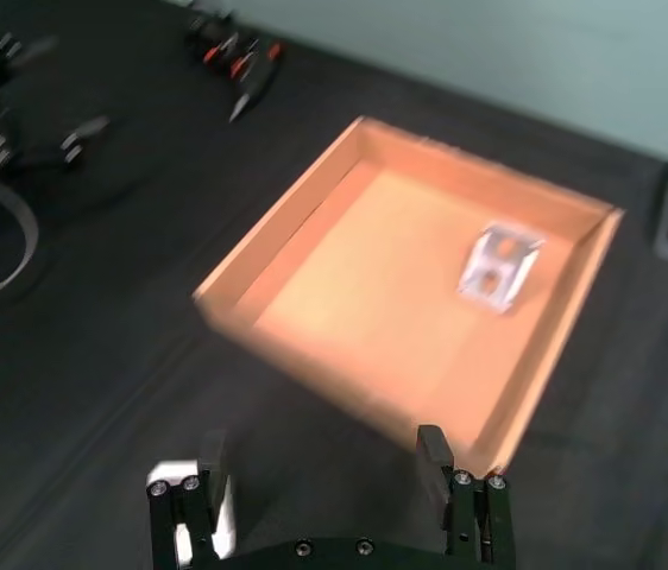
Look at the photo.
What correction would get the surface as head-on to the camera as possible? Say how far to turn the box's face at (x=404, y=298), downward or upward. Turn it 33 degrees down
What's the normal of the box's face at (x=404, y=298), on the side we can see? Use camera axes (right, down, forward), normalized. x=0.01, y=-0.56, z=-0.83
